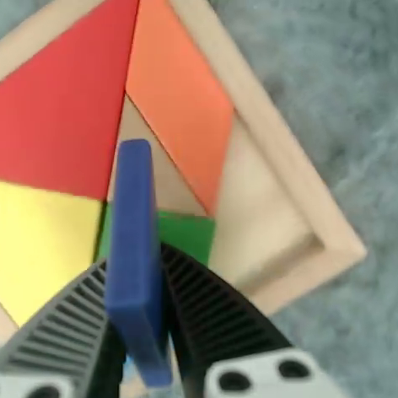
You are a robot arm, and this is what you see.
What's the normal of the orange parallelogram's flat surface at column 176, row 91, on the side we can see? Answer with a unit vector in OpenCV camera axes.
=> (0.04, 0.16, -0.99)
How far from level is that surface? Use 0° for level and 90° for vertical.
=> 1°
